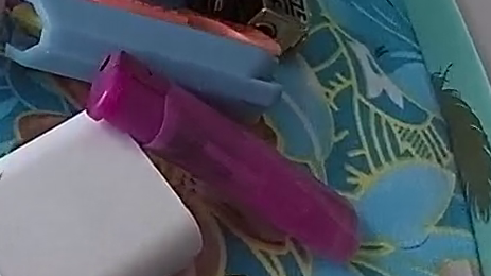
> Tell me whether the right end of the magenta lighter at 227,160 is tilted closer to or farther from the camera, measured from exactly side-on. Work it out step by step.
Ends: right 355,252; left 96,71
Axis, left to right (right, down, forward): x=0.70, y=0.49, z=0.52
Result: Farther
